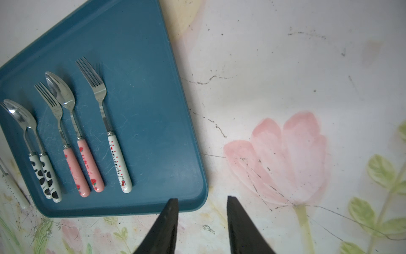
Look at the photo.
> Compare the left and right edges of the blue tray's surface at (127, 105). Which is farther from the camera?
The left edge.
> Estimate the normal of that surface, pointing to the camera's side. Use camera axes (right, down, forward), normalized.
(-0.26, 0.20, -0.94)
